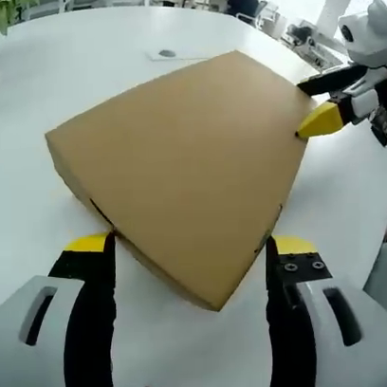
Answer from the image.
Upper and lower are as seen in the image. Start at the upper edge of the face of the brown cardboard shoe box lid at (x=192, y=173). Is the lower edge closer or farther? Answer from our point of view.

closer

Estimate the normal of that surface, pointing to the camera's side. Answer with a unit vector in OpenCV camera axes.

x=0.23, y=-0.43, z=-0.87

